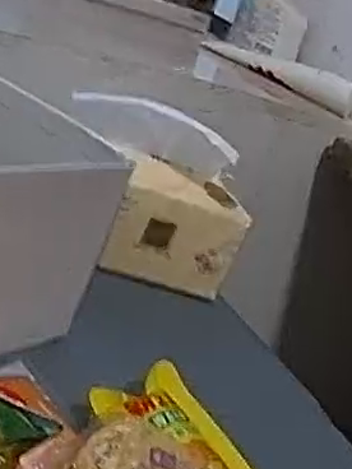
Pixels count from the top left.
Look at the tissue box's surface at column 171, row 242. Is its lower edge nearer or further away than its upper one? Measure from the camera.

further away

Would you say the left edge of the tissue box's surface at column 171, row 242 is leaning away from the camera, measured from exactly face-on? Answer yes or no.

no

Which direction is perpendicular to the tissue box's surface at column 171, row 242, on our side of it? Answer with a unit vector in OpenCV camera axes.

[0.24, 0.44, -0.87]

